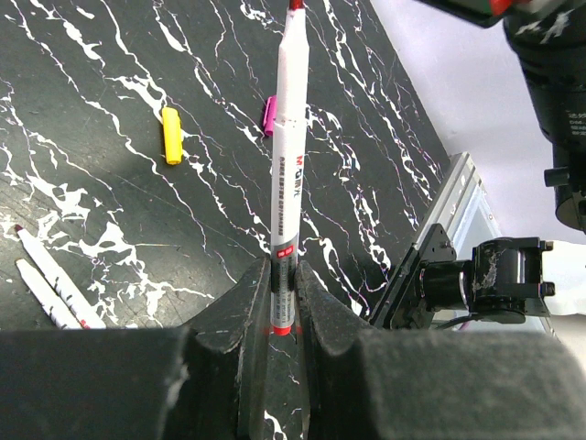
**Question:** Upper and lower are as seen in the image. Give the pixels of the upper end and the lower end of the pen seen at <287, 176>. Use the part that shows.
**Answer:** <296, 0> and <279, 335>

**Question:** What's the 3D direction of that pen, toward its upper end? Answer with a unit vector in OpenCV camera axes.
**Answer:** [0.06, -0.84, -0.55]

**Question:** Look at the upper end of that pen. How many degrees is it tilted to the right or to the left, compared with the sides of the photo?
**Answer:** to the right by 3°

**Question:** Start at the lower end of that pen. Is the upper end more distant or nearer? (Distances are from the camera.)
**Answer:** nearer

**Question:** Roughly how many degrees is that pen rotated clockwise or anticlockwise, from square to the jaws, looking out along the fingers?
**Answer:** clockwise by 3°

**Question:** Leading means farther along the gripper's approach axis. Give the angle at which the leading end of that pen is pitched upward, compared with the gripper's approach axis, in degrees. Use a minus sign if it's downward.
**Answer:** 74

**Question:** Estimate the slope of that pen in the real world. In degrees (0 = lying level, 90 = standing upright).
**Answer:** 35°

